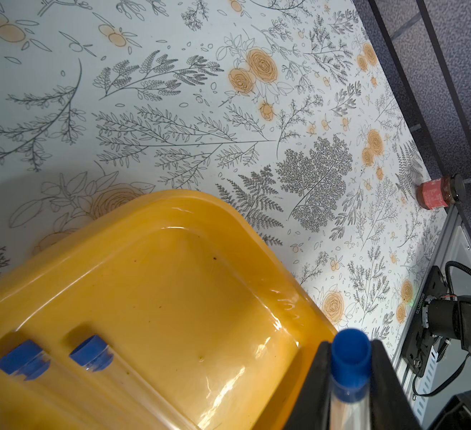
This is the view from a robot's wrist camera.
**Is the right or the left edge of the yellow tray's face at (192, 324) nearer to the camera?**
The left edge

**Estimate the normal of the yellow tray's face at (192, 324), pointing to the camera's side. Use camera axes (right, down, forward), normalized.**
x=0.34, y=-0.14, z=-0.93

